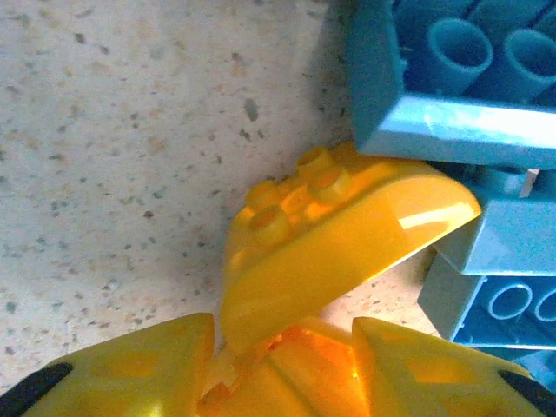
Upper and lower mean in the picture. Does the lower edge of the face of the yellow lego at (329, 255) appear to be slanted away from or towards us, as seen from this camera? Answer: Away.
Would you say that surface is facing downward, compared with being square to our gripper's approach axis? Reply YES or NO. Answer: NO
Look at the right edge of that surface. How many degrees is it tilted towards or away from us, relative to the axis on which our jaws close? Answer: Away by 2 deg.
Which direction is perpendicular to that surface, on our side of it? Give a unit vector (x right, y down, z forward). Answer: (0.02, 0.28, -0.96)
